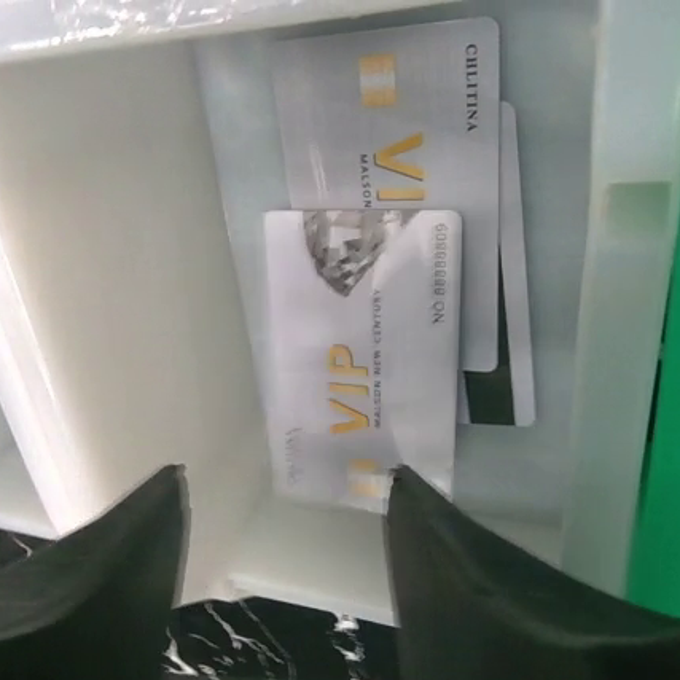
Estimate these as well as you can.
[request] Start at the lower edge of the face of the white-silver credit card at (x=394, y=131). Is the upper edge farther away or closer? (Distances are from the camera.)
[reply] Closer
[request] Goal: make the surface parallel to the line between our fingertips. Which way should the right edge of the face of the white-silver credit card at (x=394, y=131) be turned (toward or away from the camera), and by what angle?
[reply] Turn it away from the camera by 25 deg
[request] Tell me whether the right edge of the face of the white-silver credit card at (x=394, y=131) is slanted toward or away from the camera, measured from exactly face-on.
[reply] Toward the camera
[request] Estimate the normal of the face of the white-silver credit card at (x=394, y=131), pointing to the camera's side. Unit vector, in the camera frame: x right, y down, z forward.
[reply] x=-0.36, y=0.45, z=-0.82
